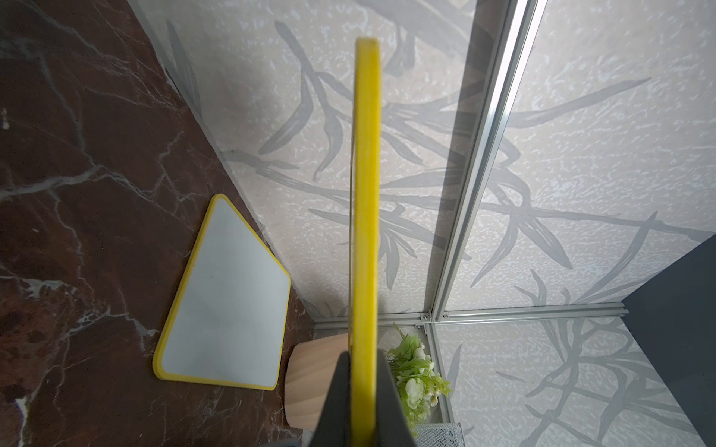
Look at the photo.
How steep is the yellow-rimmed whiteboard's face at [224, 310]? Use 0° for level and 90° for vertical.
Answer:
0 degrees
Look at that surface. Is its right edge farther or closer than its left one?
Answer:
farther
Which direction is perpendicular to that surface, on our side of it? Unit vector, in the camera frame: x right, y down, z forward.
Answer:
x=0.99, y=-0.07, z=-0.08
